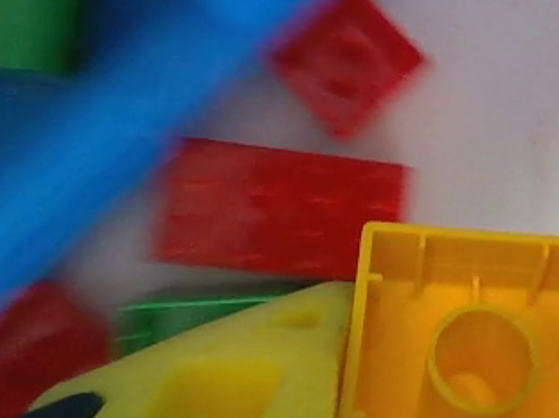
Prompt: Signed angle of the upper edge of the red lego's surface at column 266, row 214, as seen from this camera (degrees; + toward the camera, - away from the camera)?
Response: 2

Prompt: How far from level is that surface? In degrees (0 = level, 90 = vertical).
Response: 2 deg

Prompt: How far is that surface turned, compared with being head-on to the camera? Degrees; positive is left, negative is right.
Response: 4

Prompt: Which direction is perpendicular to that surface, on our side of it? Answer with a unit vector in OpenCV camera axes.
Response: [-0.06, 0.02, -1.00]

